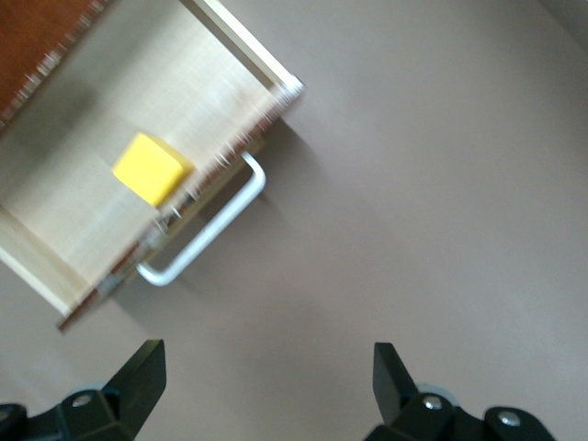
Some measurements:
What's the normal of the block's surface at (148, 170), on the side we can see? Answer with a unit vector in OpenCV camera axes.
(-0.02, 0.10, -0.99)

